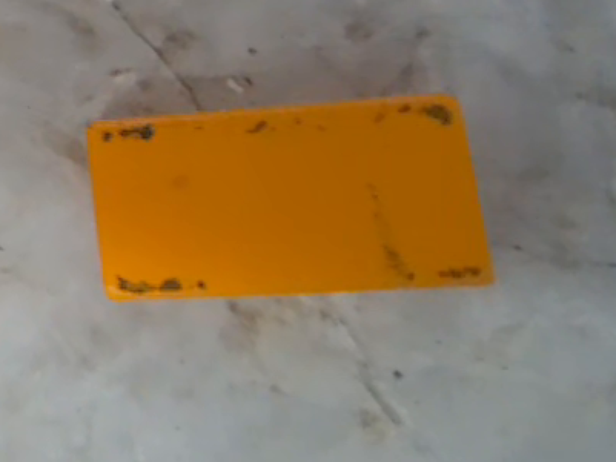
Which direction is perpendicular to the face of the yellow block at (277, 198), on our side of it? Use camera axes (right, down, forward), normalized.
[0.17, 0.02, -0.99]

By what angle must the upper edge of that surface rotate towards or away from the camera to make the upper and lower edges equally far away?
0°.

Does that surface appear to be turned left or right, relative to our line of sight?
Right.

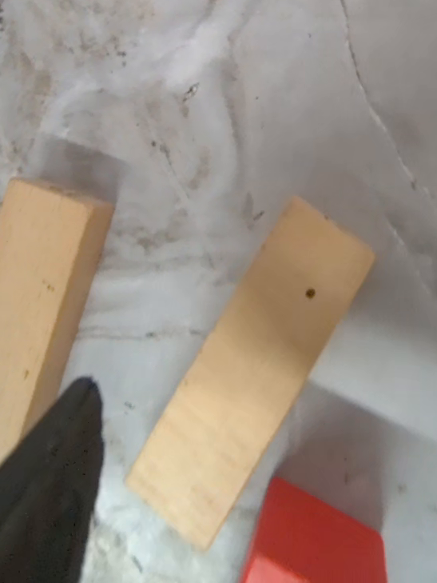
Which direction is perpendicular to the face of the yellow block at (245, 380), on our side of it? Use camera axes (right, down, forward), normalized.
[-0.23, 0.19, -0.95]

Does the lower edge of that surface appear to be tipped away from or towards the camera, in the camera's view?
Away.

